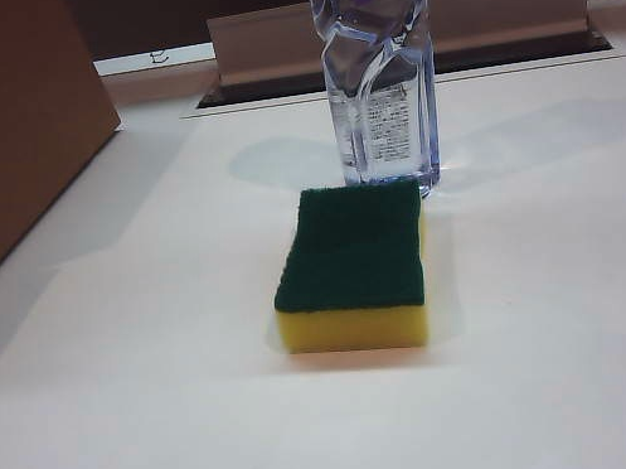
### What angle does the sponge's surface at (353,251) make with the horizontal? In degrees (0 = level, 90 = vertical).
2°

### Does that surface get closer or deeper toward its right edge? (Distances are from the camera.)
closer

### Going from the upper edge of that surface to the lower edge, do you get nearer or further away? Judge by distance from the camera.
nearer

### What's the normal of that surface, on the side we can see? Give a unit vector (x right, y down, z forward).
x=-0.20, y=-0.78, z=-0.59

